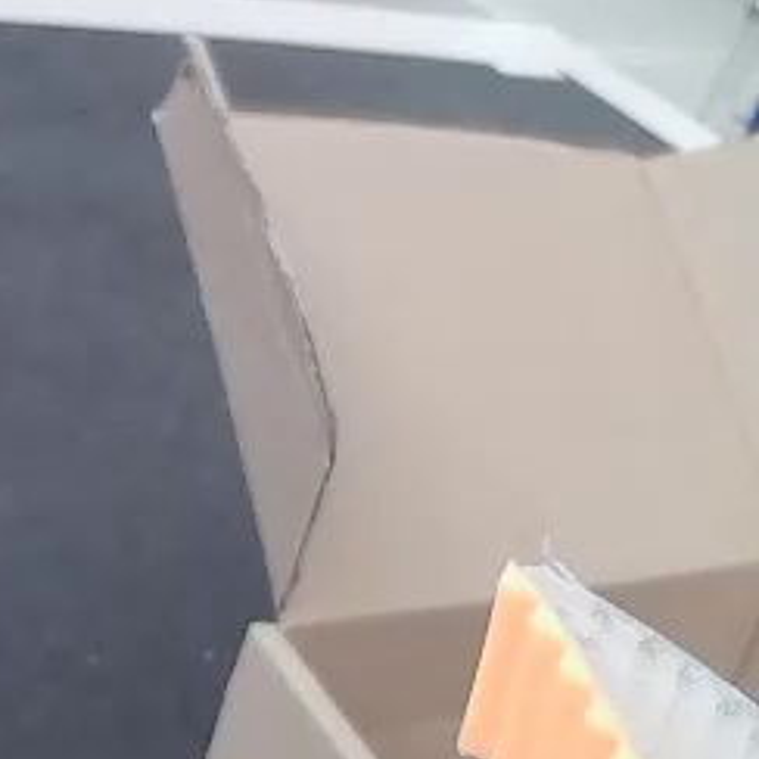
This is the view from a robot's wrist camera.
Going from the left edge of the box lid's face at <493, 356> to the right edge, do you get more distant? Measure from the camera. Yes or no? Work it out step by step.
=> Normal (right, down, forward): x=0.49, y=-0.47, z=-0.74
Result: yes
